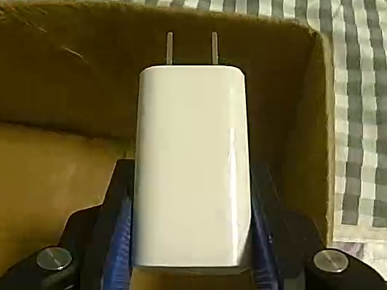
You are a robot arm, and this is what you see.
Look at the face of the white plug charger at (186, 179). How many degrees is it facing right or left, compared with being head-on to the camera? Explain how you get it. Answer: Normal (right, down, forward): [-0.04, -0.23, -0.97]
Result: 3 deg left
